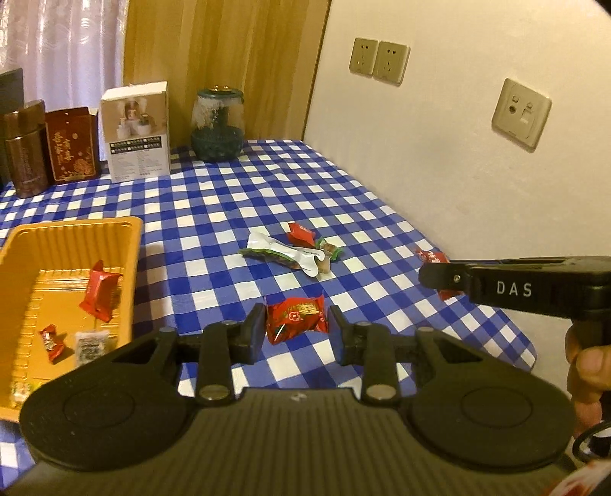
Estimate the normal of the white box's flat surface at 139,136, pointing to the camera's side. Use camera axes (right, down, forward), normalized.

[0.39, 0.64, -0.66]

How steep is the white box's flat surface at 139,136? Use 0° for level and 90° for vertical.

90°.

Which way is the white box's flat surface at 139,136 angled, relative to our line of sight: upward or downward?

Down.

